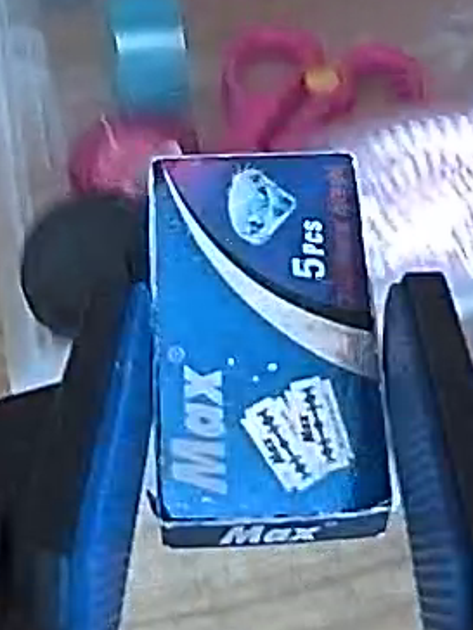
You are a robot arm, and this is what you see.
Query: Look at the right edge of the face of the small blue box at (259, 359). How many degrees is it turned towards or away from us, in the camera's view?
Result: Away by 2 degrees.
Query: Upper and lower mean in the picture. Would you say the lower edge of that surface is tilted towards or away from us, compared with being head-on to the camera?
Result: Towards.
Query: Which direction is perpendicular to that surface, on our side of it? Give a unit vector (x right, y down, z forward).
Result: x=0.01, y=-0.33, z=-0.94
